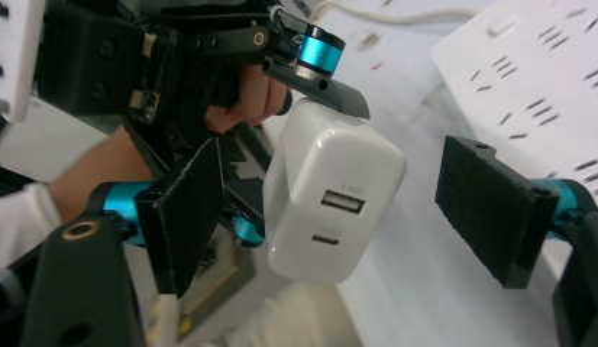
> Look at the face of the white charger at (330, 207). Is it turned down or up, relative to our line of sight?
Down
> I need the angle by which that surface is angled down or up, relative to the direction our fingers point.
4° down
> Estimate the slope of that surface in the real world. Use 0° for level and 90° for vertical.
73°
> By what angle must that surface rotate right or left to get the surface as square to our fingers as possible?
Turn it 3° left
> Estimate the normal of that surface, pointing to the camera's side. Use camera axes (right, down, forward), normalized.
x=0.05, y=0.37, z=-0.93
